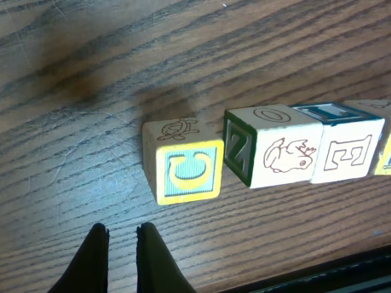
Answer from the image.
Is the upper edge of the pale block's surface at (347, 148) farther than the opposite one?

No

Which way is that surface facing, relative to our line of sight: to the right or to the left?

Right

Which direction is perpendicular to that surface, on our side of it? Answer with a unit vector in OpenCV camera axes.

(0.36, 0.40, -0.84)

